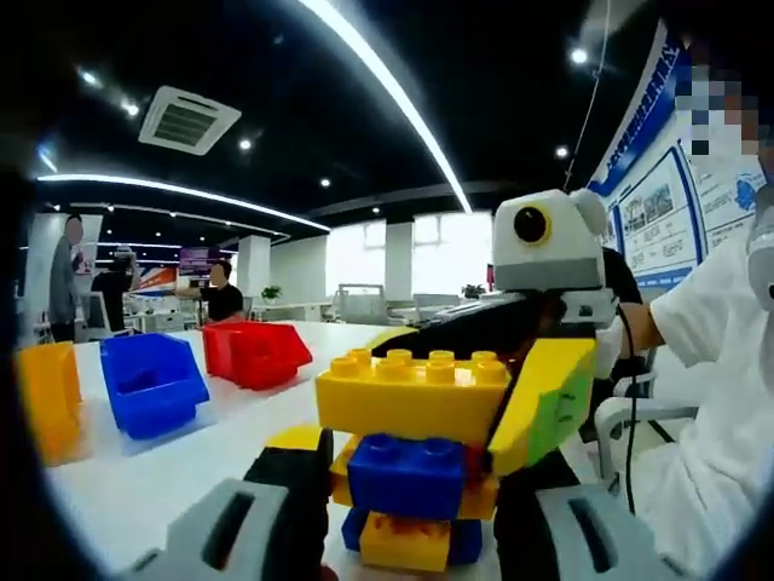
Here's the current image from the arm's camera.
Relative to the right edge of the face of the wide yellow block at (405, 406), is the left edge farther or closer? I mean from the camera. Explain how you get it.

Normal (right, down, forward): [-0.27, -0.02, -0.96]
Result: Farther.

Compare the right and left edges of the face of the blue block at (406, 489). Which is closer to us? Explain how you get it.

Normal (right, down, forward): [-0.26, -0.03, -0.96]
Result: The right edge.

